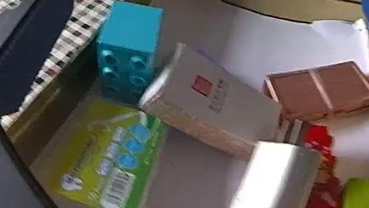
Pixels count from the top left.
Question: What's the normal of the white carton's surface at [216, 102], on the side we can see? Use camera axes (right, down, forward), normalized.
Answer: x=0.53, y=-0.38, z=-0.76

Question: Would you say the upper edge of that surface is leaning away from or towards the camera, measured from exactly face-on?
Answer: Away from the camera.

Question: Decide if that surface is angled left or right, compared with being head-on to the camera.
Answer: Right.

